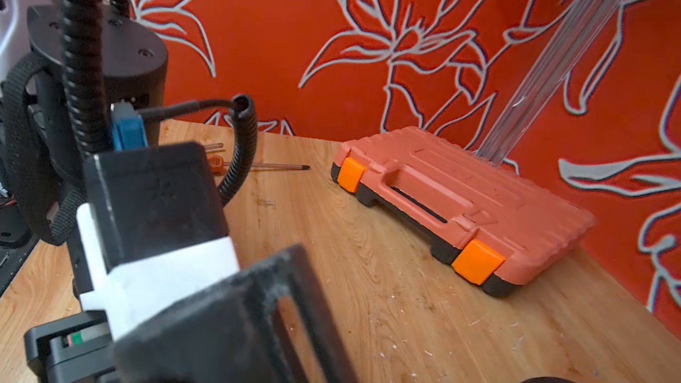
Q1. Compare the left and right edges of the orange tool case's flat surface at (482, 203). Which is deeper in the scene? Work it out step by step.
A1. Normal (right, down, forward): (0.31, -0.82, -0.48)
Result: Right.

